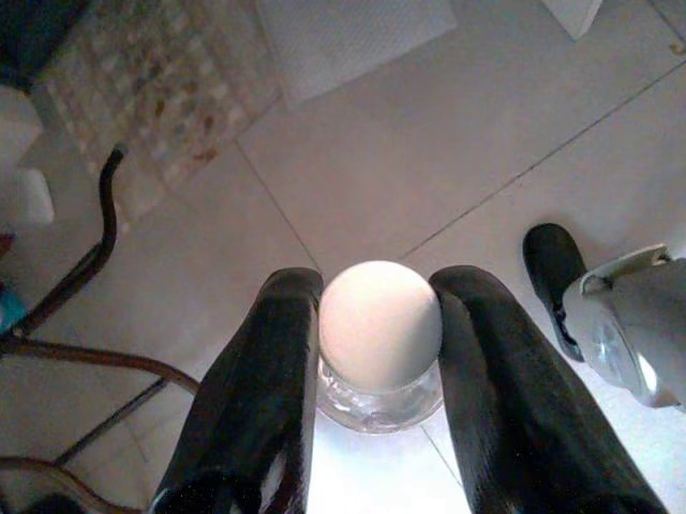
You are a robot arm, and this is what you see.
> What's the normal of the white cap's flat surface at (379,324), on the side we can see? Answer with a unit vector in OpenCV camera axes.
x=0.00, y=-0.30, z=-0.95
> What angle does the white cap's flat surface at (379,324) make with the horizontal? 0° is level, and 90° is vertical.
30 degrees
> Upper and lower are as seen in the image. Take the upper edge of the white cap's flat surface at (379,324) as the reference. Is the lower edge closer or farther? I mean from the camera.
Closer
